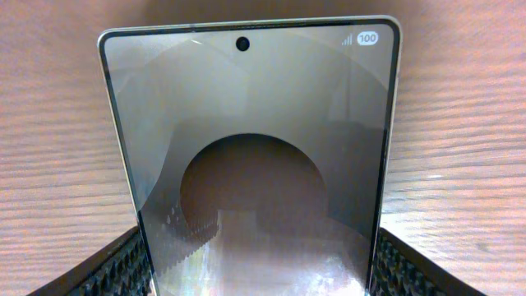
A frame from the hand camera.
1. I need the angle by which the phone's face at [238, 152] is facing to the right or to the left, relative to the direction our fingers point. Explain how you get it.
Normal (right, down, forward): x=-0.04, y=0.35, z=-0.94
Fingers: x=0.01, y=-0.44, z=0.90
Result: left by 2°
